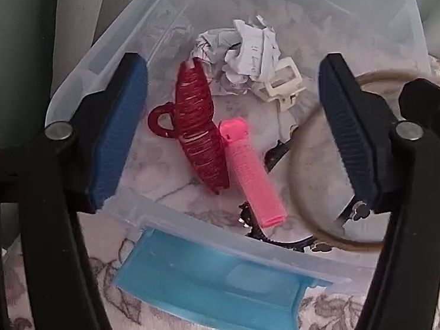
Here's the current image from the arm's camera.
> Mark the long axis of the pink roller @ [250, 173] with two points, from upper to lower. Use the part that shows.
[225, 119] and [276, 226]
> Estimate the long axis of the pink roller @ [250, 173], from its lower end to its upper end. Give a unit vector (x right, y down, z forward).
x=-0.38, y=-0.91, z=0.14
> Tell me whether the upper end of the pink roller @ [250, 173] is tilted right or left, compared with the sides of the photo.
left
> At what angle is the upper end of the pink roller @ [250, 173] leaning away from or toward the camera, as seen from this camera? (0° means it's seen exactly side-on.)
5 degrees away
